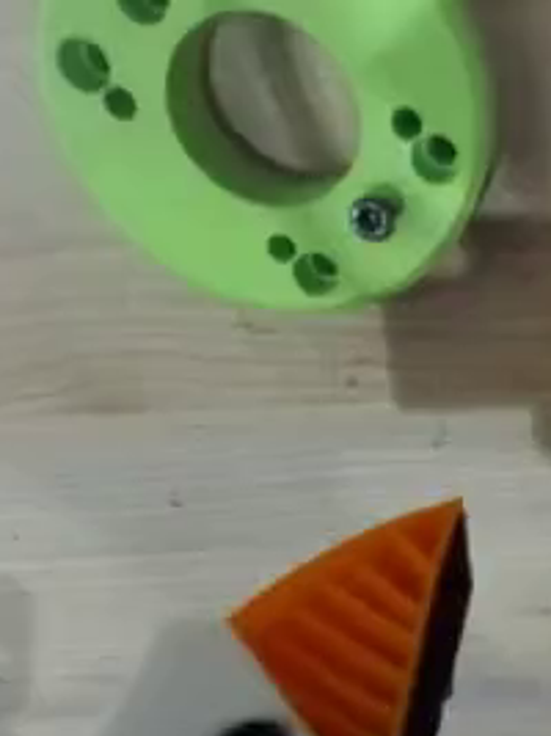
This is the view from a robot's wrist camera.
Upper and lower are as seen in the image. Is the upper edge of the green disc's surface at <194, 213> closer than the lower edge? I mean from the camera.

Yep

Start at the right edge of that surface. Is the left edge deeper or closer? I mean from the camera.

Deeper

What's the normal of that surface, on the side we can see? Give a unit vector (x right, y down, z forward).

(-0.29, 0.47, -0.84)

